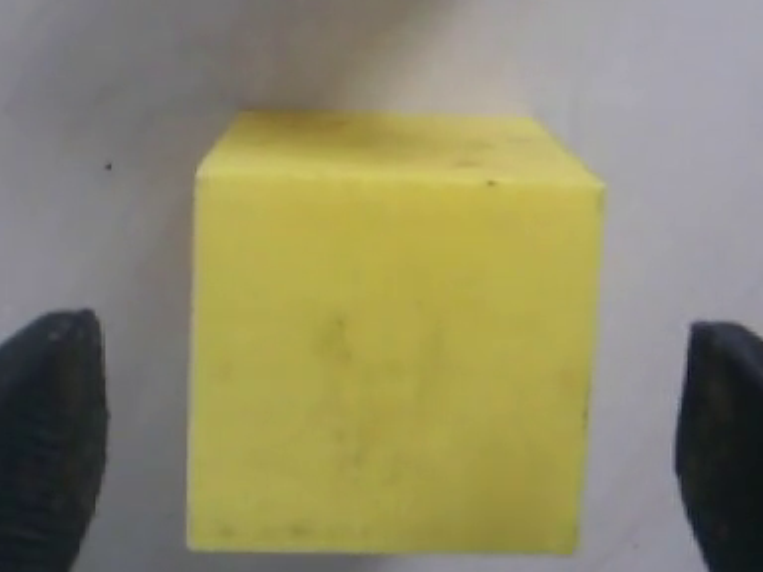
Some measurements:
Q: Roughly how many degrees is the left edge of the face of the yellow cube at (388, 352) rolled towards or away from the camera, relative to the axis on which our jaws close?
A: 2° towards
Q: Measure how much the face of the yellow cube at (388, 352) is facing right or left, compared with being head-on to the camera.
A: 2° right
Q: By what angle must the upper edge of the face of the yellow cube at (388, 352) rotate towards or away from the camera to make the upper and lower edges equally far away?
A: turn it 21° away from the camera
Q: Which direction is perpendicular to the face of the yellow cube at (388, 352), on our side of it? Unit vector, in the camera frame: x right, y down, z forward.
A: [0.03, 0.30, -0.95]
